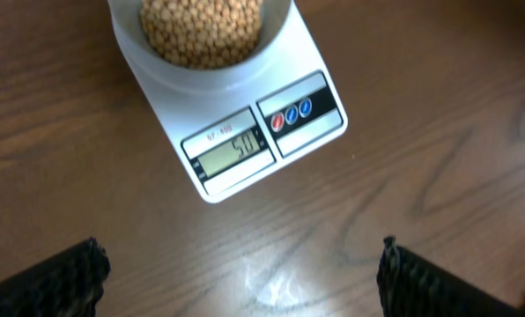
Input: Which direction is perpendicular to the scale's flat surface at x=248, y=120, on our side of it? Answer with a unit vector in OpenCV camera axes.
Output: (0.24, 0.08, -0.97)
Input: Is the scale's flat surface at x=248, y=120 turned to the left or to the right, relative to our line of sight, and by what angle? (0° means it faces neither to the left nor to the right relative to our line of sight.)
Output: 11 deg right
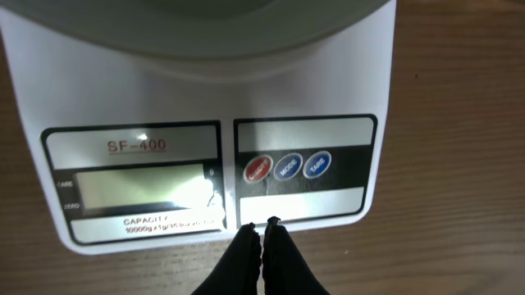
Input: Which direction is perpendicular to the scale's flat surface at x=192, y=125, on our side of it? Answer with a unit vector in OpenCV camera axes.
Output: (0.19, 0.31, -0.93)
